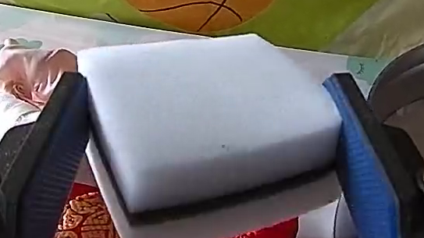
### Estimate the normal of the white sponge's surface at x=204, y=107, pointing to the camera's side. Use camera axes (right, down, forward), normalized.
x=0.07, y=-0.74, z=-0.67

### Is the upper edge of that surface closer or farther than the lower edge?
Farther

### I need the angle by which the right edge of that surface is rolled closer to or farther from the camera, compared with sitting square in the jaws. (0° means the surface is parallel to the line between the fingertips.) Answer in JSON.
{"direction": "farther", "degrees": 3}

